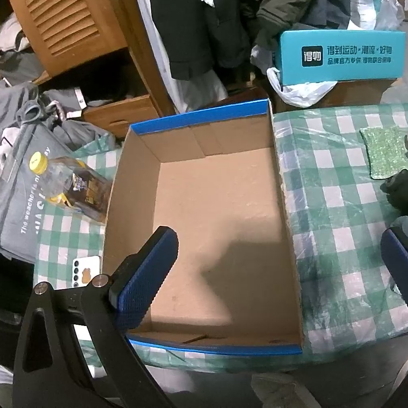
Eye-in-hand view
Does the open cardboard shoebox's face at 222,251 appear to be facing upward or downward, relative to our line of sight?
upward
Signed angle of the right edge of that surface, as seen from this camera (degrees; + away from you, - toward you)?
-16
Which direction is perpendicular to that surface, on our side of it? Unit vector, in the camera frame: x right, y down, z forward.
(-0.32, -0.38, -0.87)
